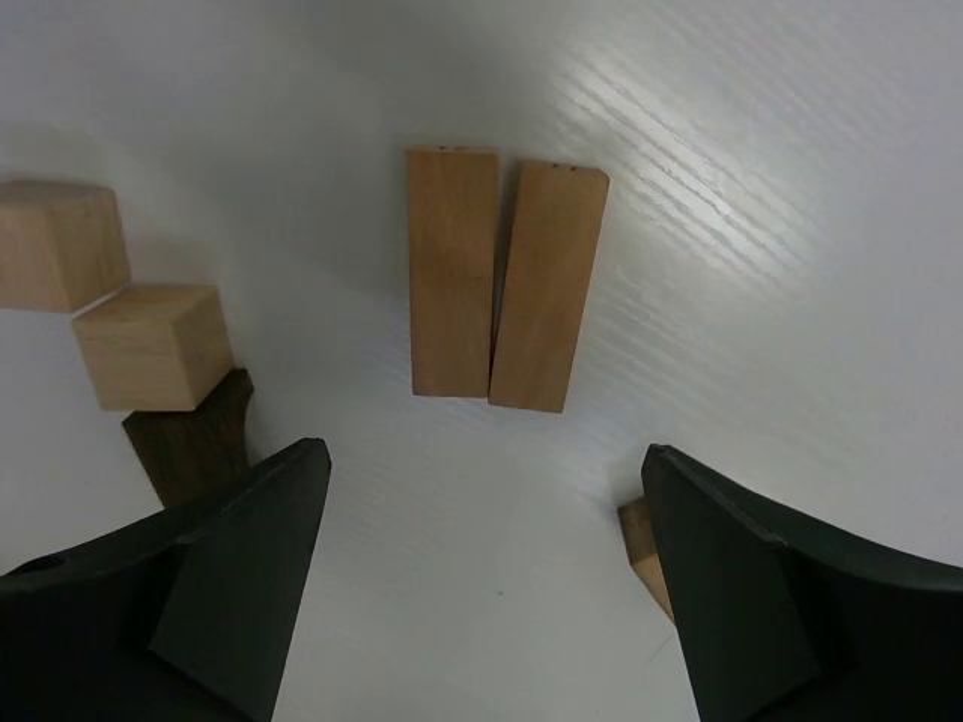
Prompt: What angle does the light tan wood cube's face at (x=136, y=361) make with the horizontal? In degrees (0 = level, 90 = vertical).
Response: 2 degrees.

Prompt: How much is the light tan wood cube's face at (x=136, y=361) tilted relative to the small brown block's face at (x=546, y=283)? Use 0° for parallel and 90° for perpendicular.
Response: 1 degree.

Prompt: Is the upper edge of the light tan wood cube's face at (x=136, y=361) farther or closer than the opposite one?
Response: Closer.

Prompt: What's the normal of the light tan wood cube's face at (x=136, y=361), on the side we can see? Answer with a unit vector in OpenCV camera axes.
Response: (-0.01, 0.43, -0.90)

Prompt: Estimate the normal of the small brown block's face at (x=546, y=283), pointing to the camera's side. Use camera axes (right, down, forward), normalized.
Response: (-0.02, 0.43, -0.90)

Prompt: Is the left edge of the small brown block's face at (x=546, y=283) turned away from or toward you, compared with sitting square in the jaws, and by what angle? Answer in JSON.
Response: {"direction": "away", "degrees": 1}

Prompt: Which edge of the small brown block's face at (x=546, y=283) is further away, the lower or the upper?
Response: Lower.

